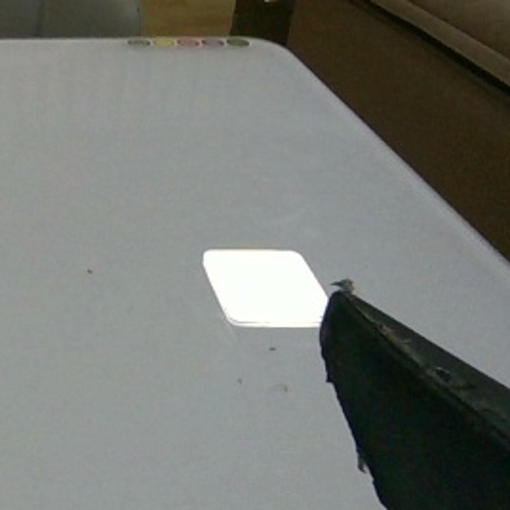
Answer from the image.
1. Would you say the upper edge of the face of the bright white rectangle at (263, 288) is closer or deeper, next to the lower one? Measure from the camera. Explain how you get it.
Normal (right, down, forward): x=0.22, y=-0.80, z=-0.55
Result: Deeper.
